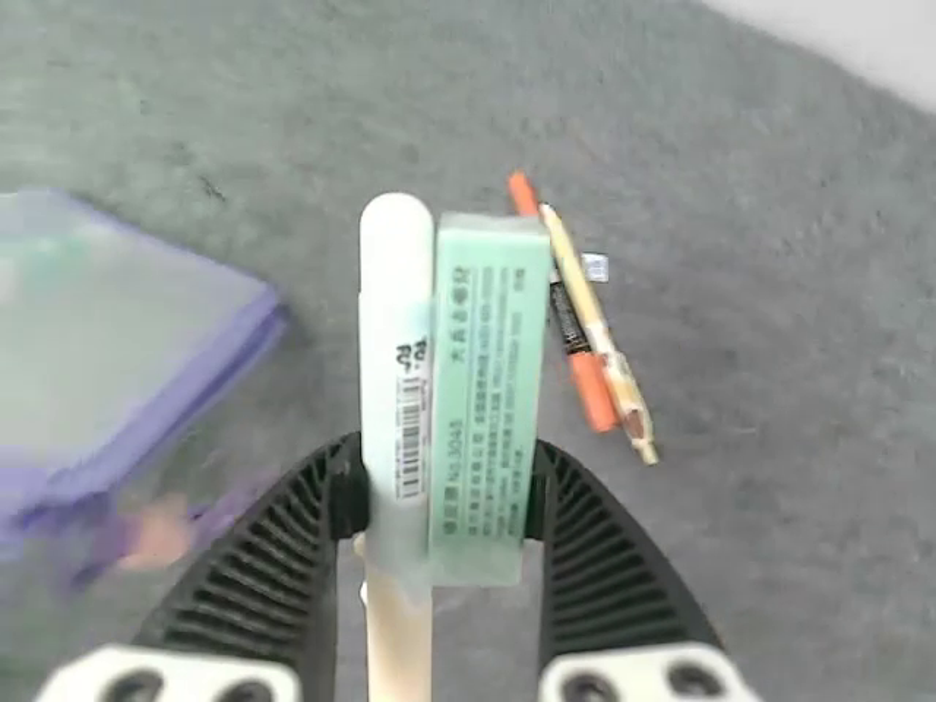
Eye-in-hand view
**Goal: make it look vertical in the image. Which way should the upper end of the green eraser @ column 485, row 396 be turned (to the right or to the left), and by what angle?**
Turn it to the left by 3 degrees

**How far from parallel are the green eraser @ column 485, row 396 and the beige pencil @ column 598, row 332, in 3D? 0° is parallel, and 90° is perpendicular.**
36 degrees

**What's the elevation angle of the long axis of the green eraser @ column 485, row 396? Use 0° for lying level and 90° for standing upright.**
32 degrees

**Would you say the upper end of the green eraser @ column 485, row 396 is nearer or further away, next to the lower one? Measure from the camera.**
Nearer

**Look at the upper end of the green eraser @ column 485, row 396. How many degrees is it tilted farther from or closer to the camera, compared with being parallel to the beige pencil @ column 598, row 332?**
Closer to the camera by 27 degrees

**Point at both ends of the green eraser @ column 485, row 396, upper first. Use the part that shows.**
column 493, row 215 and column 477, row 585

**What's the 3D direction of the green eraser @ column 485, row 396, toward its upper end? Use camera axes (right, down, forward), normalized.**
x=0.03, y=-0.94, z=-0.34

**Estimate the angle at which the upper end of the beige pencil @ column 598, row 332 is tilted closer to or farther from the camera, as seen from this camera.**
Farther from the camera by 5 degrees

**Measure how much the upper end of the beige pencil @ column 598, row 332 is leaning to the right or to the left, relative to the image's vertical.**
To the left by 24 degrees

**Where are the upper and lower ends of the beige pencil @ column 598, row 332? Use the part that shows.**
column 543, row 204 and column 656, row 463

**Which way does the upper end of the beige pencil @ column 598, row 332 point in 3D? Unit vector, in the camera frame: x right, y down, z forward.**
x=-0.38, y=-0.92, z=0.13

